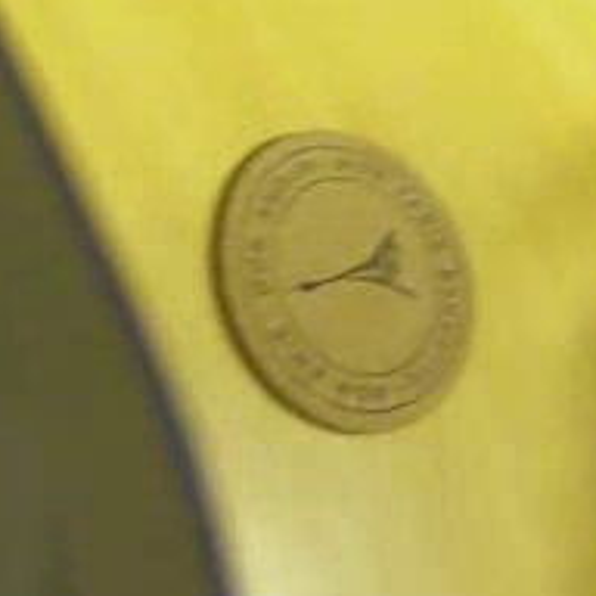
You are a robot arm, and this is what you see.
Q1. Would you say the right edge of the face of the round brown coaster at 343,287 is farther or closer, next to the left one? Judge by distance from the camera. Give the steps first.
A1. Normal (right, down, forward): x=0.58, y=-0.26, z=-0.77
Result: farther

